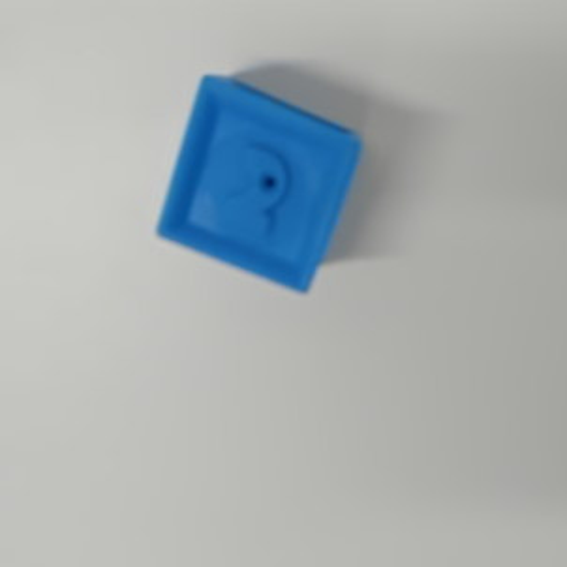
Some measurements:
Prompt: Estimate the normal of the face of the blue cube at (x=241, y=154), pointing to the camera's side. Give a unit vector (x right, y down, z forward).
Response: [-0.07, 0.20, -0.98]

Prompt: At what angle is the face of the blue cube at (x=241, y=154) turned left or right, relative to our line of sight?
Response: Left by 6 degrees.

